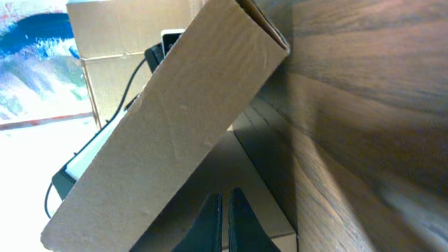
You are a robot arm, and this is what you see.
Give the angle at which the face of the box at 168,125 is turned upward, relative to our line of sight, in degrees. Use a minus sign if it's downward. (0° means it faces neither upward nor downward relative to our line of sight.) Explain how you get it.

Normal (right, down, forward): x=0.17, y=0.31, z=-0.94
Result: -18

